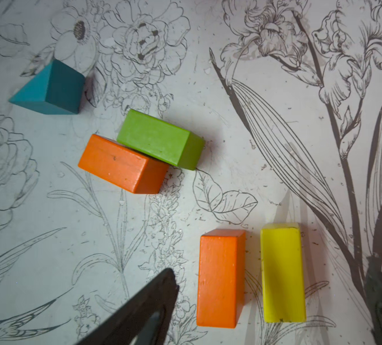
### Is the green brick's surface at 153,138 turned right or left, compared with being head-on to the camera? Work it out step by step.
Normal (right, down, forward): x=-0.45, y=-0.12, z=-0.88
Result: Left

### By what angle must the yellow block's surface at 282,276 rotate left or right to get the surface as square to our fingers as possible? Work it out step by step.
Normal (right, down, forward): x=-0.47, y=-0.13, z=-0.87
Fingers: x=0.34, y=-0.46, z=0.82
Result: Turn it 7 deg right

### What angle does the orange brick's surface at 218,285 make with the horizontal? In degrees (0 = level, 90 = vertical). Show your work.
Normal (right, down, forward): x=-0.47, y=-0.11, z=-0.87
Up: x=-0.46, y=-0.12, z=-0.88
Result: 1 deg

